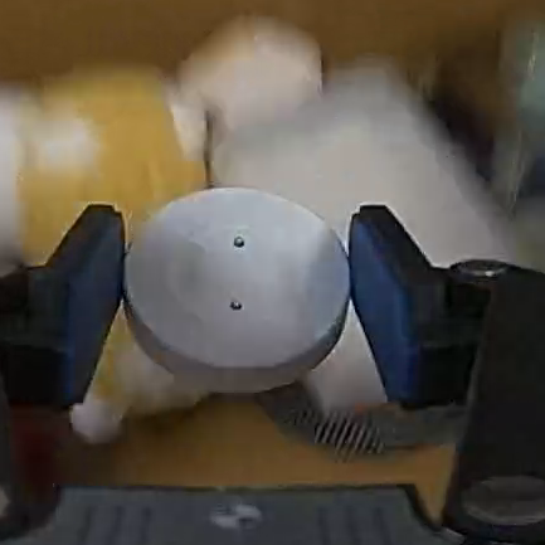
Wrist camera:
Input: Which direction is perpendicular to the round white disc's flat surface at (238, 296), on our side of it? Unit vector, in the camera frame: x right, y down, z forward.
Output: [0.00, -0.38, -0.93]
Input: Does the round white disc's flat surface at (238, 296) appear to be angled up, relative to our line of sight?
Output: Yes
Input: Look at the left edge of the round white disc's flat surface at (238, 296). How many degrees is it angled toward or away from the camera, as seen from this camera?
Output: Away from the camera by 2°
